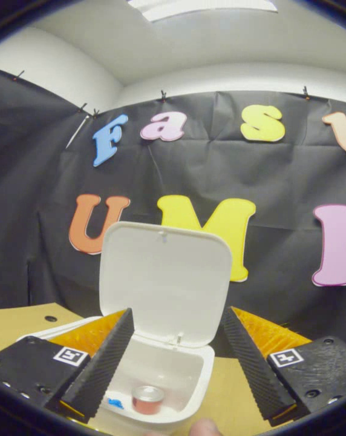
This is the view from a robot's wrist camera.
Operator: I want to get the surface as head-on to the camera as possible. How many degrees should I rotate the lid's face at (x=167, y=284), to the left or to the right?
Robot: Turn it 20° right.
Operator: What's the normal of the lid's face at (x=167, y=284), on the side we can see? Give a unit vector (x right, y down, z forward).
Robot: (-0.31, -0.08, -0.95)
